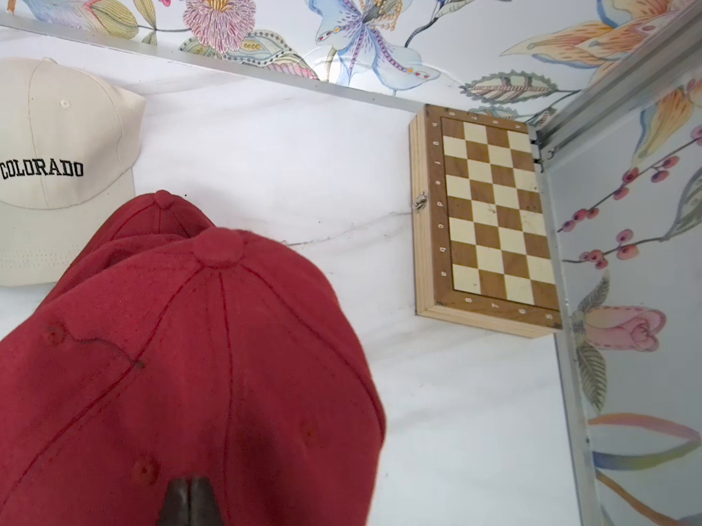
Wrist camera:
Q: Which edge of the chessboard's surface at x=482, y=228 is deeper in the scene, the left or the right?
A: The right edge
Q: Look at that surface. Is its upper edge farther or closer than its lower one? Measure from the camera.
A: Farther
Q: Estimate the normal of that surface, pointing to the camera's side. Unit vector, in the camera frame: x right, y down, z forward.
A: (0.42, -0.42, -0.80)
